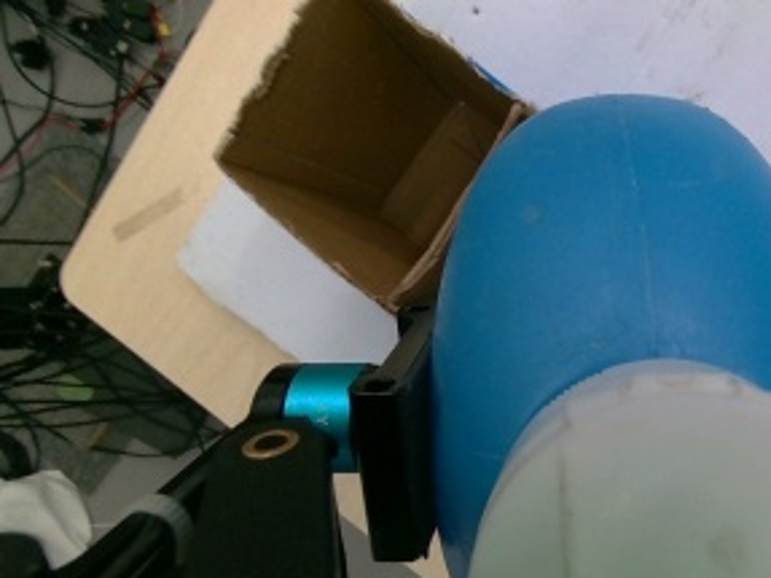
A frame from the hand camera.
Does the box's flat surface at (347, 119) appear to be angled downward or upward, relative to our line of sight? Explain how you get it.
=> Normal (right, down, forward): x=0.73, y=0.60, z=-0.33
Result: down
